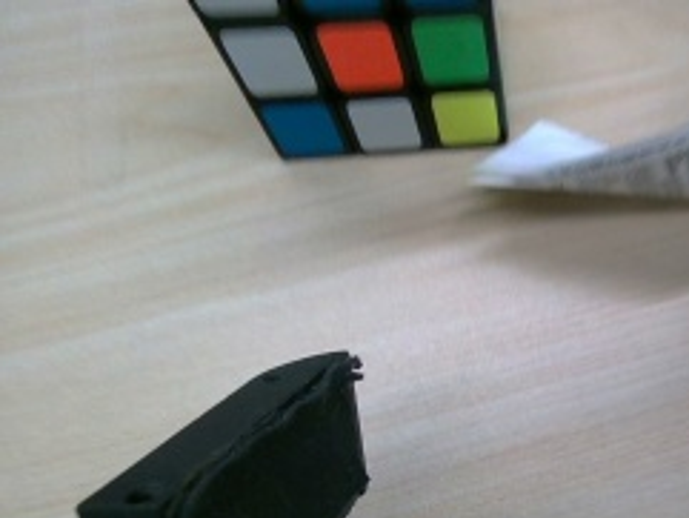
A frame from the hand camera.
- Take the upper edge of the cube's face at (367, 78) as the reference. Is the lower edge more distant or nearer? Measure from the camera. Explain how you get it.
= Normal (right, down, forward): [-0.08, 0.82, -0.56]
Result: More distant.
